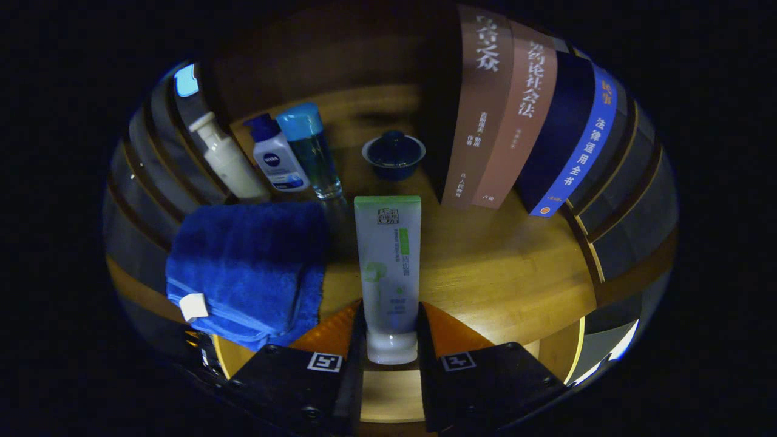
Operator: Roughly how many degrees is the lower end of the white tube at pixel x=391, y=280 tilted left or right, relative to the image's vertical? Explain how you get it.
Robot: Ends: lower x=393, y=364; upper x=388, y=195
Result: right by 2°
